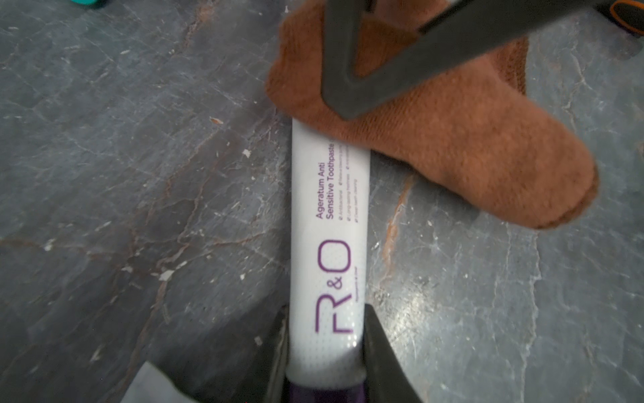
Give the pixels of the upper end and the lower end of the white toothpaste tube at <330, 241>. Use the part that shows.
<335, 119> and <323, 390>
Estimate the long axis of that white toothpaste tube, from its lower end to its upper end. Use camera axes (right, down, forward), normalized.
[0.06, -0.94, 0.35]
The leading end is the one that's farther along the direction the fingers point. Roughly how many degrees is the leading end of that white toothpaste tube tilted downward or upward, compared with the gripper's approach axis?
up by 42°
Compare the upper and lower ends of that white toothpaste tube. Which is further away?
upper
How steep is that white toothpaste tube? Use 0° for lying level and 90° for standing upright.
1°
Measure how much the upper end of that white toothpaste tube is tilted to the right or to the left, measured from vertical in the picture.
right by 3°
